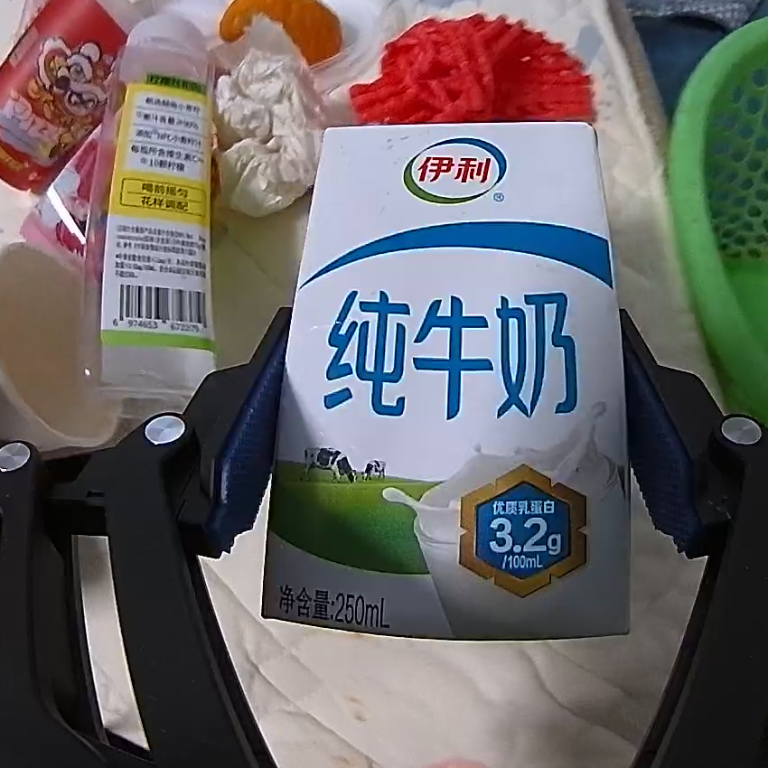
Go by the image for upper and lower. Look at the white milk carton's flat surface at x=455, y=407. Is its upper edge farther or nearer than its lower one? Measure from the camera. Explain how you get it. Normal (right, down, forward): [-0.19, -0.20, -0.96]
Result: Farther
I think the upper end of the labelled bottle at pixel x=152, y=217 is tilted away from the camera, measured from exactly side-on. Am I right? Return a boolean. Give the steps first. Ends: upper x=175, y=12; lower x=157, y=423
Axis, lower to upper (right, down, forward): [-0.17, -0.97, 0.16]
Result: True
